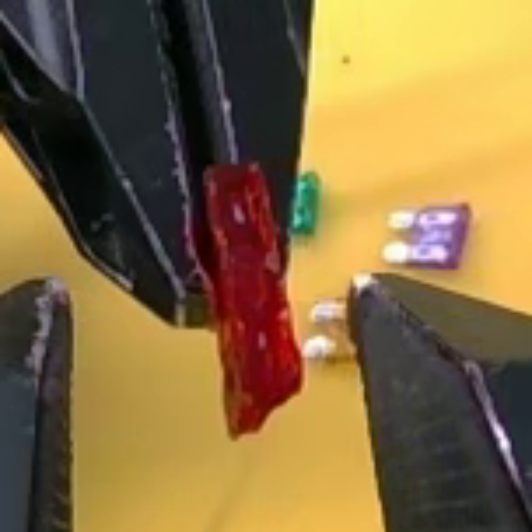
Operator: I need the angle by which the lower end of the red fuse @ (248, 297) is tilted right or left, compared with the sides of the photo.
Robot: 8° right
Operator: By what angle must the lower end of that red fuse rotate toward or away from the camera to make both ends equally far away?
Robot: turn it 22° away from the camera
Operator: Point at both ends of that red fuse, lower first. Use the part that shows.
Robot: (267, 432) and (230, 164)
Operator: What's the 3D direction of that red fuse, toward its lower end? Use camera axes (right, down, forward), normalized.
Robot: [0.13, 0.91, -0.39]
